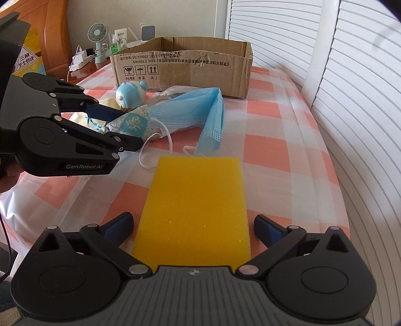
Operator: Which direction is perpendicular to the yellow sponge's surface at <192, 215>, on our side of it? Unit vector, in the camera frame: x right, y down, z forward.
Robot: [-0.01, -0.74, -0.68]
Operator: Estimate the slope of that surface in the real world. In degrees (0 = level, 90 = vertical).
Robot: 5 degrees
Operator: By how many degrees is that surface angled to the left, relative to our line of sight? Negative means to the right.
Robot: 3
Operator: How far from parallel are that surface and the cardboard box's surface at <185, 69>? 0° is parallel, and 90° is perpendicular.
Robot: 86 degrees
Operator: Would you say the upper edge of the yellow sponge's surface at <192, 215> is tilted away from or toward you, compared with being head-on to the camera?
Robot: away
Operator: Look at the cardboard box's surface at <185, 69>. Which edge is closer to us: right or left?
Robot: right
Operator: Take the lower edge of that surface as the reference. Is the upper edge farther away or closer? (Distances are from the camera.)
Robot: closer
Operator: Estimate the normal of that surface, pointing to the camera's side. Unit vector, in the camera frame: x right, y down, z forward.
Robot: [-0.19, 0.71, -0.67]
